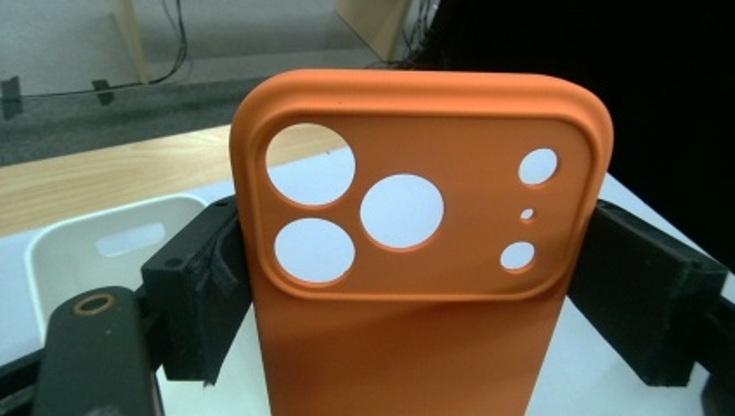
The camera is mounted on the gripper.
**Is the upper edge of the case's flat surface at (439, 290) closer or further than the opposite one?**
Closer.

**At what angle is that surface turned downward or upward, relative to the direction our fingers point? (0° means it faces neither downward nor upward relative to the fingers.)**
Downward by 7 deg.

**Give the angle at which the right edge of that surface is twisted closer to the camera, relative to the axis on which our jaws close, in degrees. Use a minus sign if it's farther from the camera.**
-1

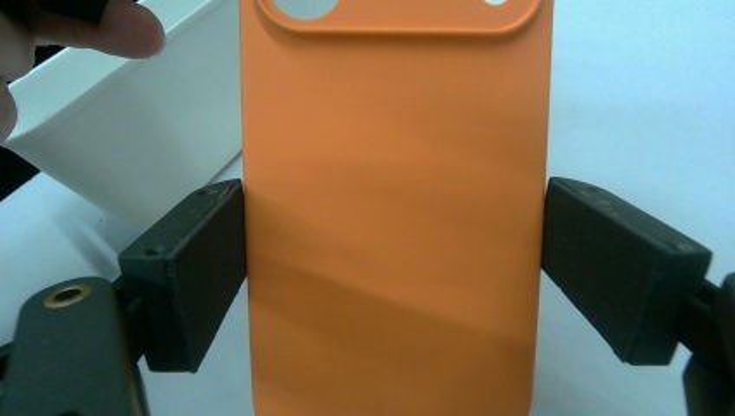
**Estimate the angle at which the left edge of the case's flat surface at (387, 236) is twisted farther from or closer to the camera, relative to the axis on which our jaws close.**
Farther from the camera by 2 deg.

